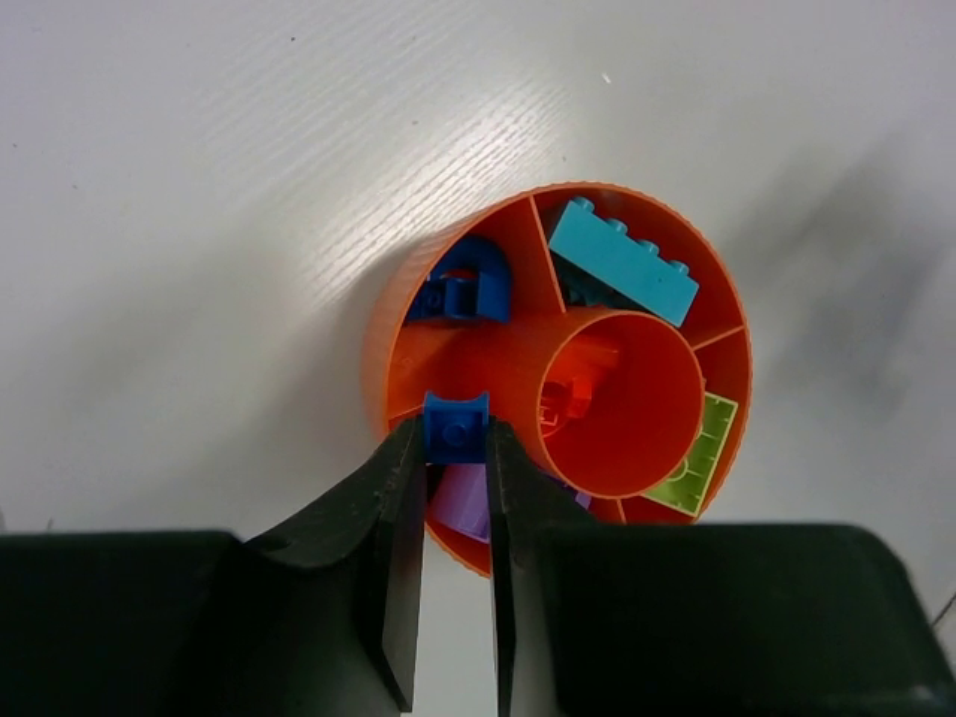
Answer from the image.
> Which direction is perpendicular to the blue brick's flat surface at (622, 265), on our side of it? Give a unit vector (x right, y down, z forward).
(0.30, 0.12, -0.95)
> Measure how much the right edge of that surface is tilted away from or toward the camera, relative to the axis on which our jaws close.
Away from the camera by 18 degrees
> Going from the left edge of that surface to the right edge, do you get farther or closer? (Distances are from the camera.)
Farther
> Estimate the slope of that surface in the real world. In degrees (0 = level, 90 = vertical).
1 degree
